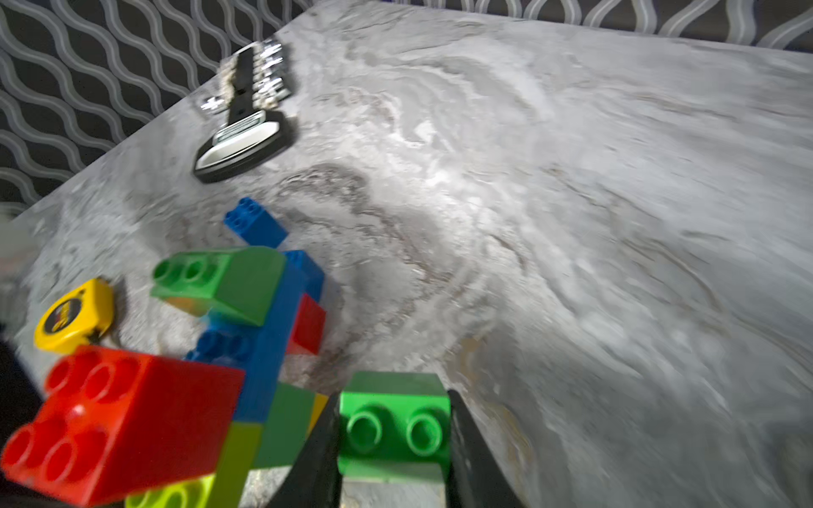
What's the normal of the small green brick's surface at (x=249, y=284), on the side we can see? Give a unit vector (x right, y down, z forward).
(0.96, 0.01, -0.29)
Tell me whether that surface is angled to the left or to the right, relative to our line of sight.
right
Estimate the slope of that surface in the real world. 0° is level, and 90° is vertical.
87 degrees
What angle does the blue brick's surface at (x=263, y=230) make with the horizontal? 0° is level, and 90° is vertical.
88 degrees
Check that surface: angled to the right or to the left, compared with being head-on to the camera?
right
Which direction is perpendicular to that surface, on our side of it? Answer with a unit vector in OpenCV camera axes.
(0.76, 0.43, -0.49)
